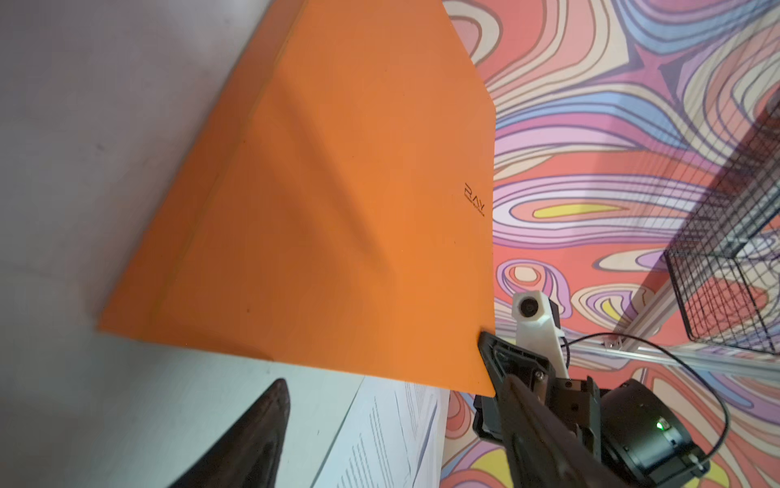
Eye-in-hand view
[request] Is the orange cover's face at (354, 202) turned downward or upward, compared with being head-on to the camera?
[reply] Upward.
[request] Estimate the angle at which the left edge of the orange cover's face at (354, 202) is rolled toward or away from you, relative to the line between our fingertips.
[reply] 48° toward me.
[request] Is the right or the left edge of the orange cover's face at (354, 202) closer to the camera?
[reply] The left edge.
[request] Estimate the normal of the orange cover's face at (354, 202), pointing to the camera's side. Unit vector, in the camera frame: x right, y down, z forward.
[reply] (0.74, -0.09, -0.66)
